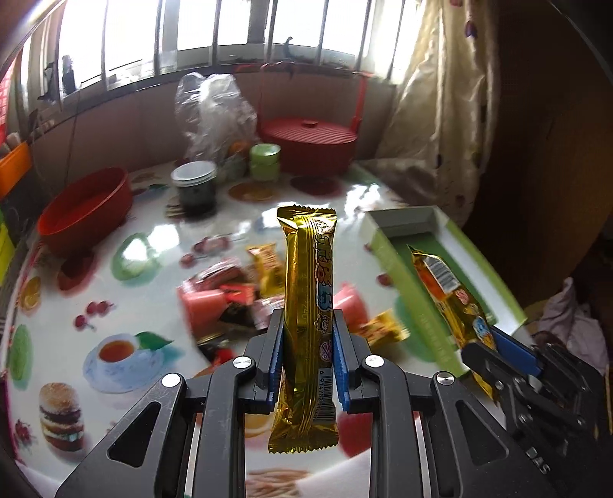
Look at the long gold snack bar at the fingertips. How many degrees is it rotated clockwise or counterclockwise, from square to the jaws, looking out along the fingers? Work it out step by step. Ends: upper [310, 206]; lower [303, 454]
Axis, lower to upper (right, down, forward): [0.02, -0.92, 0.39]
Fingers: [-0.02, -0.23, 0.97]
Result: 2° CW.
